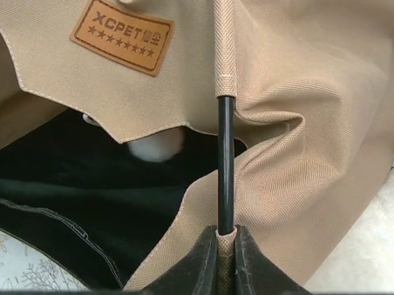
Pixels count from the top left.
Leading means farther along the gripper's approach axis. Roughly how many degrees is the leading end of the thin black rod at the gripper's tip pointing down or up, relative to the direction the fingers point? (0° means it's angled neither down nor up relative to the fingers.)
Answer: 40 deg up
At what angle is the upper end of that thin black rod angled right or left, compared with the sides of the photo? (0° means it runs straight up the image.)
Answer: 0 deg
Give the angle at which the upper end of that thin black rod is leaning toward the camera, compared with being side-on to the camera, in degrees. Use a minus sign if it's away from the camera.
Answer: -4
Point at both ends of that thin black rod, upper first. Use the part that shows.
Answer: (226, 96) and (225, 234)
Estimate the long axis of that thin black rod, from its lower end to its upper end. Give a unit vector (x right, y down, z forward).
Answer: [0.01, -0.99, 0.12]
